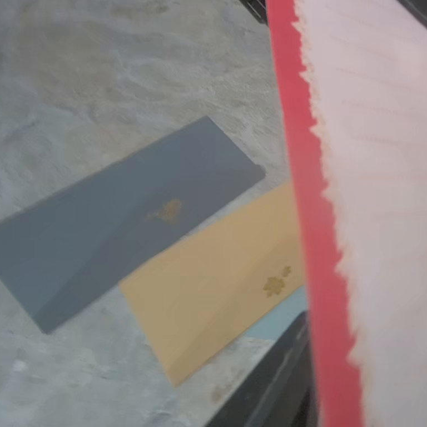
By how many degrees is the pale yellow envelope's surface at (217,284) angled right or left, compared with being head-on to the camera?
Left by 2 degrees

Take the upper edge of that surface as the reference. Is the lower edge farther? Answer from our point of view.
Nope

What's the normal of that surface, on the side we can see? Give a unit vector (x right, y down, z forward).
[-0.03, -0.44, -0.90]

